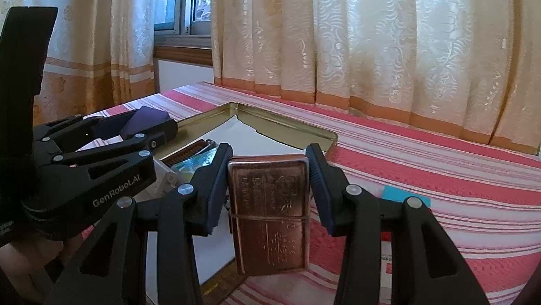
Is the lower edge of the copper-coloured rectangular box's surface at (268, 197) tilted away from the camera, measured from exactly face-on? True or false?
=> True.
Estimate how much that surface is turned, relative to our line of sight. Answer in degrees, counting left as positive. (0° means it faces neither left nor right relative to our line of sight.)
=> -2
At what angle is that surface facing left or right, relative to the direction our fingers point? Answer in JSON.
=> {"direction": "right", "degrees": 1}
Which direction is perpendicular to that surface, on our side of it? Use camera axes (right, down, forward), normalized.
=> [0.03, 0.16, -0.99]
